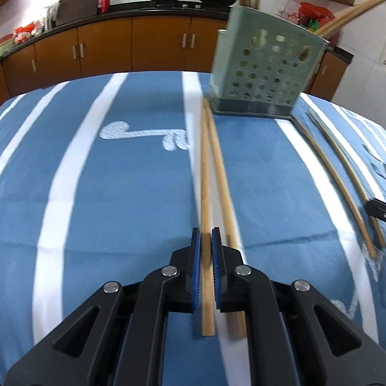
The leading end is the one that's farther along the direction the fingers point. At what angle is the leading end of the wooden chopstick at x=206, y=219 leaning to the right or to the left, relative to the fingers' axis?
1 degree to the left.
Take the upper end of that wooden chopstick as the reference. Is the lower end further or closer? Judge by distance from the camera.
Closer.
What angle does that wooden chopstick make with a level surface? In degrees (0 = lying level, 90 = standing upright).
2 degrees.
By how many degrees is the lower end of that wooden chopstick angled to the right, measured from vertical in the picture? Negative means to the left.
1
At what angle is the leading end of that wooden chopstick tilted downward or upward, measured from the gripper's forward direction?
36 degrees upward.
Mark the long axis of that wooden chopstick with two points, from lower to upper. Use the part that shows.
x=208, y=335 and x=203, y=101
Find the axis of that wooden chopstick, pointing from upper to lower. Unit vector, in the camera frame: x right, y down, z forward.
(-0.02, 0.80, -0.60)
